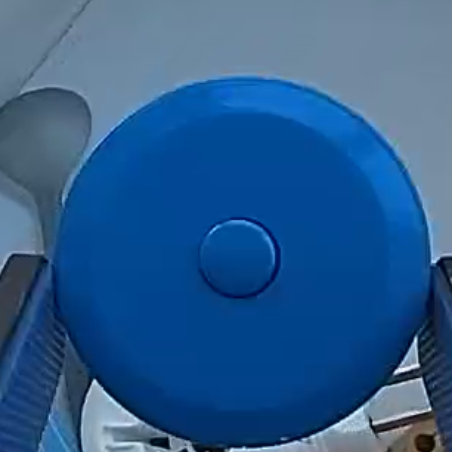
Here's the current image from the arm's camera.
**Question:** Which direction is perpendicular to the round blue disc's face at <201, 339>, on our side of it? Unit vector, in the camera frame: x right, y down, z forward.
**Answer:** x=-0.05, y=-0.09, z=-0.99

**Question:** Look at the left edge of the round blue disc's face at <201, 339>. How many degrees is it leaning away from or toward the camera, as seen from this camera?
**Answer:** away by 4 deg

